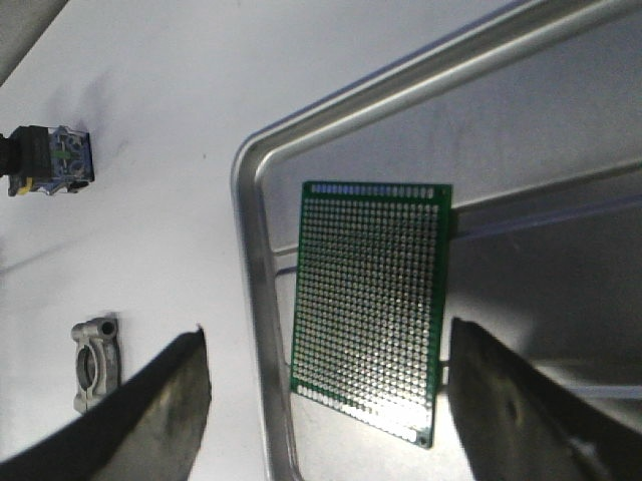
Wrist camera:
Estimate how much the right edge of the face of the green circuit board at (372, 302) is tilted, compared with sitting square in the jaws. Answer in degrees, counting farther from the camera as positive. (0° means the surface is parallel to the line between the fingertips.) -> -41
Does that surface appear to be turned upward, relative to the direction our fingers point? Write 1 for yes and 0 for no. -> 1
